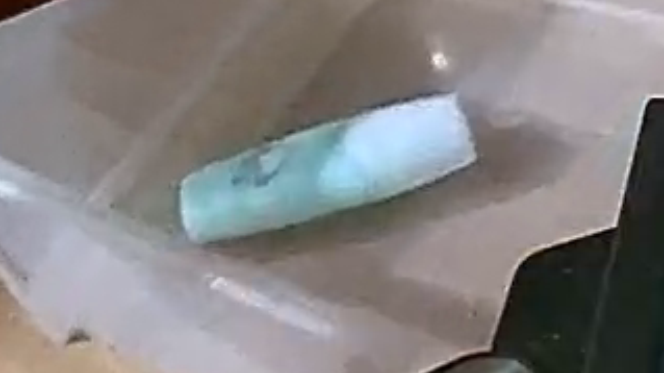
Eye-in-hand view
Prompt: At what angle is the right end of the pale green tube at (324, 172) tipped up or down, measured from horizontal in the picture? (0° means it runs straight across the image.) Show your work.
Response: Ends: right (471, 125); left (177, 217)
Result: up by 17 degrees

